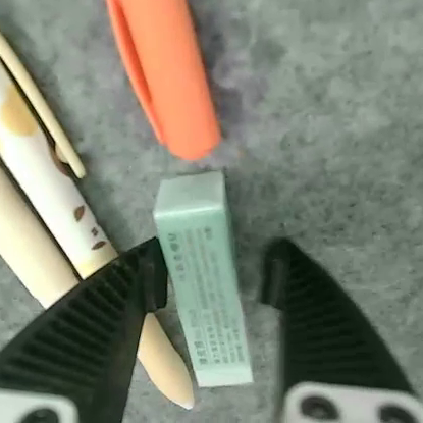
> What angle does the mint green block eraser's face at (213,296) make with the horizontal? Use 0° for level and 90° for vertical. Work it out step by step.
Normal (right, down, forward): x=-0.03, y=0.57, z=-0.82
Up: x=-0.06, y=0.55, z=-0.83
Result: 2°.
